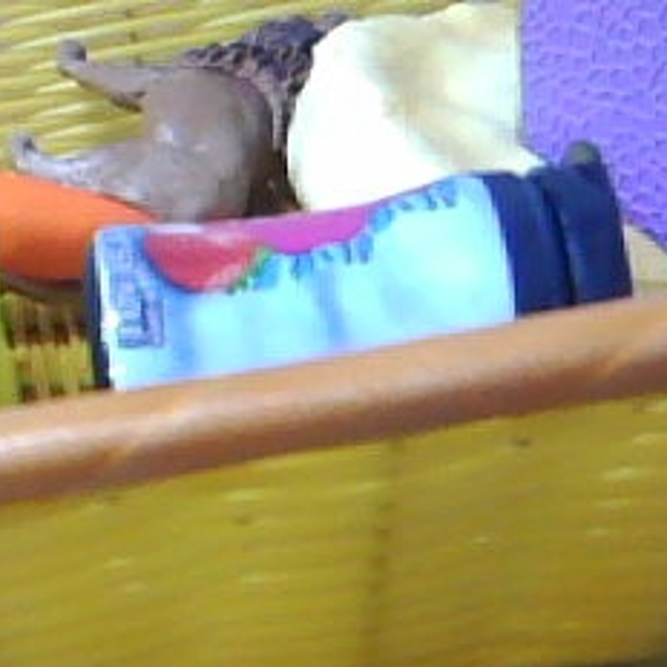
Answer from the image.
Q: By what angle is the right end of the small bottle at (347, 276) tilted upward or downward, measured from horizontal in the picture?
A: 11° up
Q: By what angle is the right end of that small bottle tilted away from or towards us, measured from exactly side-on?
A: 6° away
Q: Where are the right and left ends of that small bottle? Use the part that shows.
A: (625, 222) and (86, 326)
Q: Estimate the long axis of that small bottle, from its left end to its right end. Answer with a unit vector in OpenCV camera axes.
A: (0.98, -0.17, 0.08)
